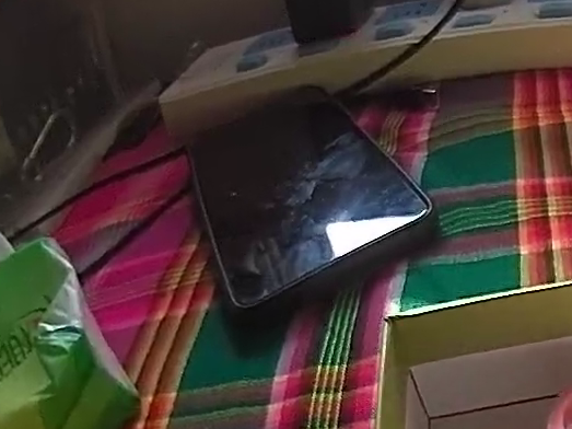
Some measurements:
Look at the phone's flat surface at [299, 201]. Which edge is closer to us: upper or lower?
lower
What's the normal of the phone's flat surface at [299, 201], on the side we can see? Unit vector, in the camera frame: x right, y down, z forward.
[-0.35, -0.80, -0.49]
